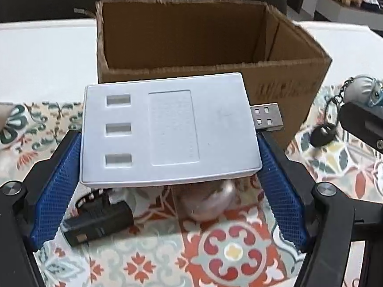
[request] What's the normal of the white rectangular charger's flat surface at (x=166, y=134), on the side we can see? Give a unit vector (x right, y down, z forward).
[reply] [0.03, -0.27, -0.96]
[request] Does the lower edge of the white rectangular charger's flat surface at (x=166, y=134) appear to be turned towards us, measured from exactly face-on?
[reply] Yes.
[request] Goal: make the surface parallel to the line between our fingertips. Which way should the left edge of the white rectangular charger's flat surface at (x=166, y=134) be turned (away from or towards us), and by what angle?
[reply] Turn it towards us by 3°.
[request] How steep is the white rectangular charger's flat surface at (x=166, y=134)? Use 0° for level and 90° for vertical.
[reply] 25°.
